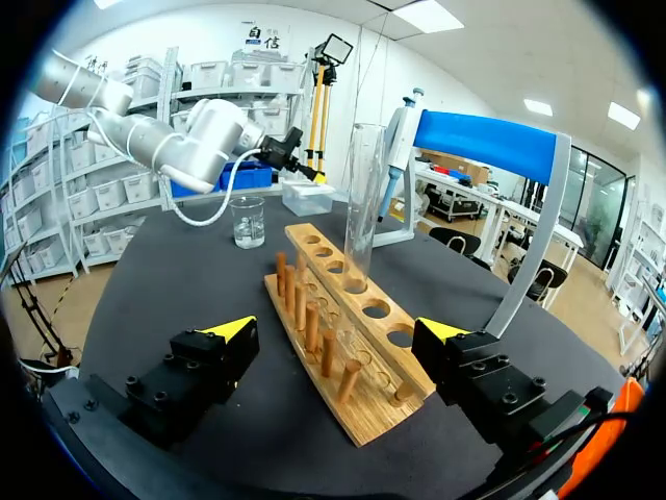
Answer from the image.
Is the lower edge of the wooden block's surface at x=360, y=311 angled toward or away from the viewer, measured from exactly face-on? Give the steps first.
Normal (right, down, forward): x=0.05, y=-0.87, z=-0.50
Result: toward
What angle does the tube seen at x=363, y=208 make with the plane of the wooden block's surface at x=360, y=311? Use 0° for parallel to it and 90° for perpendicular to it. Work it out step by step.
Ends: lower x=353, y=293; upper x=371, y=124
Axis, upper to lower (right, down, forward): x=-0.05, y=0.86, z=0.50
Other normal: x=0.05, y=-0.87, z=-0.50
Result: 90°
